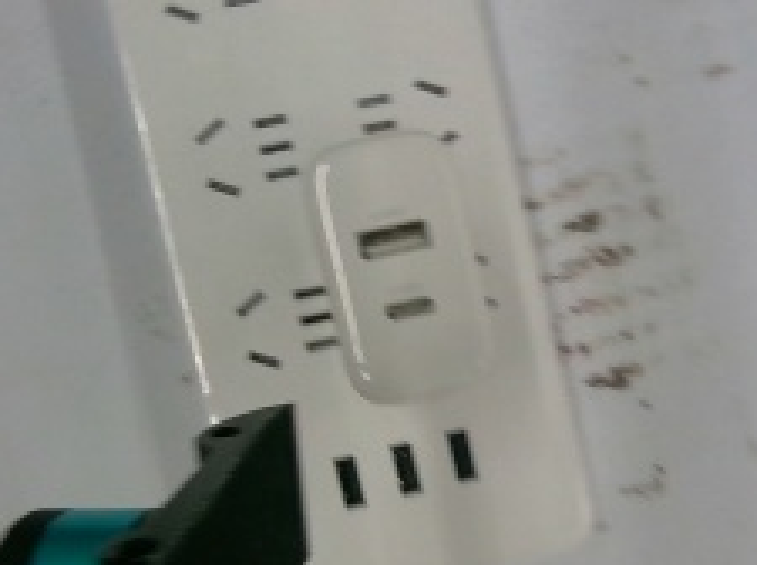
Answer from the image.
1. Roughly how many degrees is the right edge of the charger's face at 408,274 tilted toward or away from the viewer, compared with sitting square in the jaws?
Away by 5°
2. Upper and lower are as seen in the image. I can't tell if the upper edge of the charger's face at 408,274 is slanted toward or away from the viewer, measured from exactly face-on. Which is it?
Away
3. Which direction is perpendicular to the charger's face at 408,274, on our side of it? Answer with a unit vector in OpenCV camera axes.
[-0.05, -0.15, -0.99]
